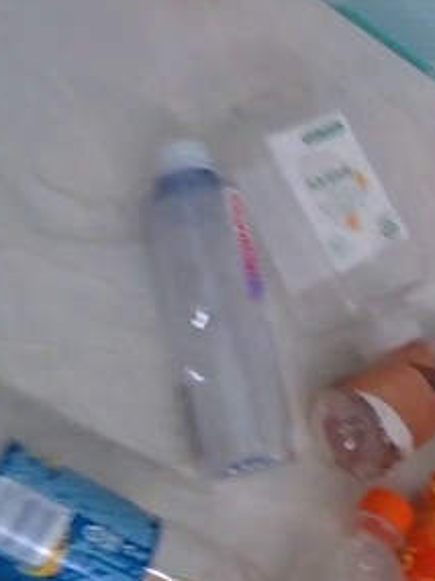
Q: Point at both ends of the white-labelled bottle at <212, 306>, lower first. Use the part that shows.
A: <243, 473> and <181, 139>
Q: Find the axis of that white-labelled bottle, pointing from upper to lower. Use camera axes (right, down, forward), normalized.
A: x=0.18, y=0.97, z=-0.17
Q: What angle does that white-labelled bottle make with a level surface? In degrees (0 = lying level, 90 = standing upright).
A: 5°
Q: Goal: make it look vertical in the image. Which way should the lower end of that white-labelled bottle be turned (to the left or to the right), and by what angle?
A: turn it left by 11°
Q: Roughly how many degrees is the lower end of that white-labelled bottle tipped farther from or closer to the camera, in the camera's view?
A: closer by 9°
